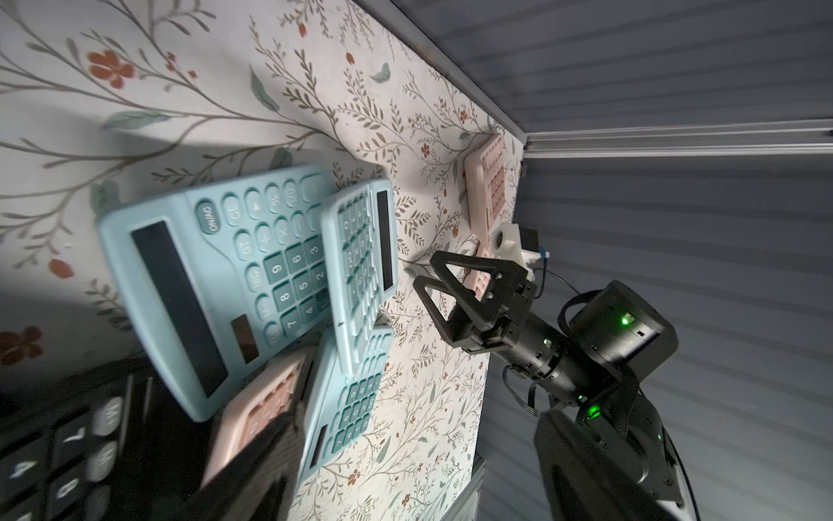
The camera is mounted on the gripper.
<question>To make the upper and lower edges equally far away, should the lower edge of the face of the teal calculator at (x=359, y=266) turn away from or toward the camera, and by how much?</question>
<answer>turn it away from the camera by 2 degrees</answer>
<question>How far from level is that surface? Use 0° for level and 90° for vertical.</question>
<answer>35 degrees</answer>
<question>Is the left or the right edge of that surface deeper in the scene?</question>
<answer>the right edge</answer>
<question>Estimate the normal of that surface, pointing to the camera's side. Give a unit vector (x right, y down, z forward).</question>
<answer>[1.00, -0.01, -0.09]</answer>
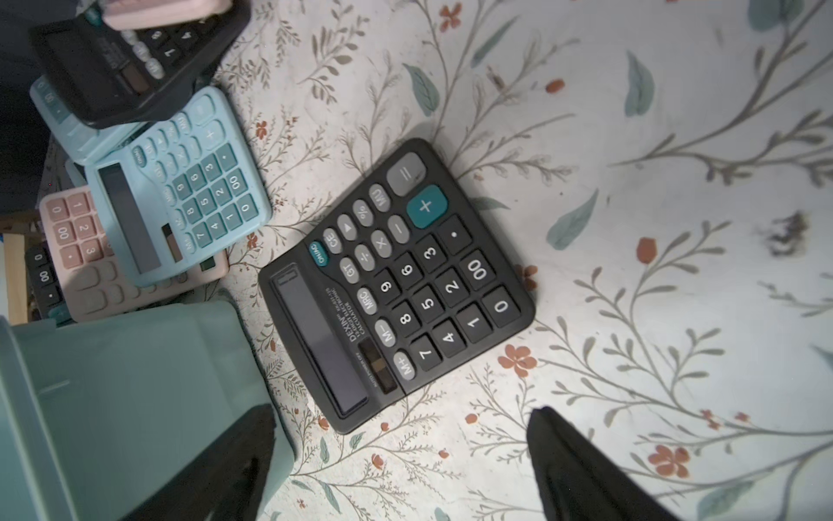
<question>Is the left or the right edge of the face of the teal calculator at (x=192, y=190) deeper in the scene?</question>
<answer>the left edge</answer>
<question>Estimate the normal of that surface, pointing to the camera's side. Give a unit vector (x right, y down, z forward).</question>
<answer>[-0.15, 0.09, -0.98]</answer>
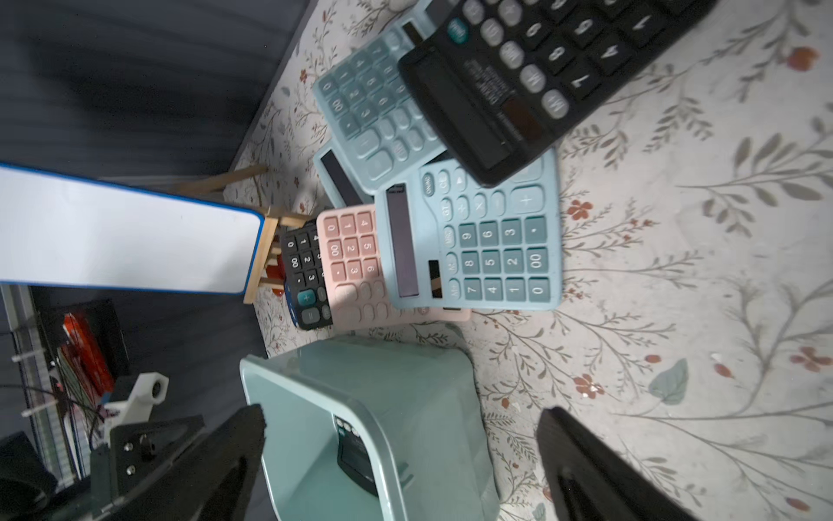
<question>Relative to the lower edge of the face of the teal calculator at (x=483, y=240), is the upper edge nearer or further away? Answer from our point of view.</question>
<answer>nearer</answer>
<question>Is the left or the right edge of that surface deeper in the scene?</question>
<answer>the left edge</answer>
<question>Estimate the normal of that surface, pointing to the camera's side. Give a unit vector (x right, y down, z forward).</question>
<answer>[-0.41, 0.21, -0.89]</answer>
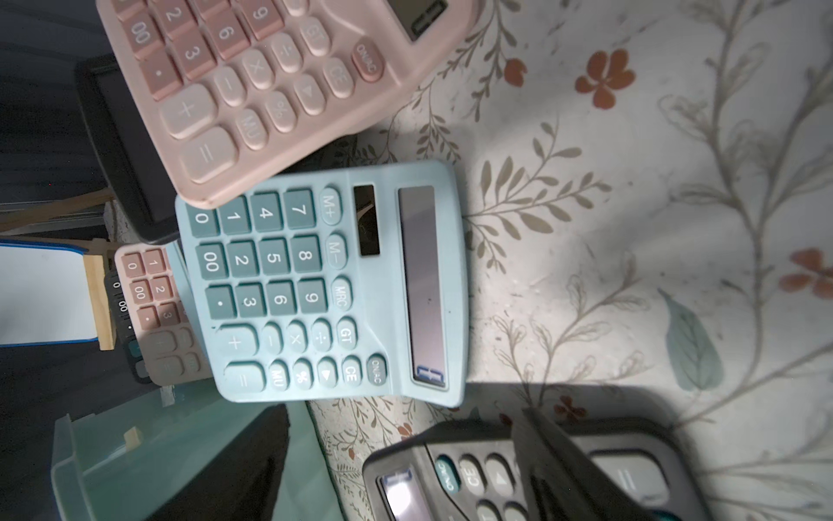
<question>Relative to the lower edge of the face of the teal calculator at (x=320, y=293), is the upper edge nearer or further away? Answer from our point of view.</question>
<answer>nearer</answer>
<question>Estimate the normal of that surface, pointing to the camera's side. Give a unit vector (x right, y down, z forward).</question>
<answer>[0.00, 0.23, -0.97]</answer>
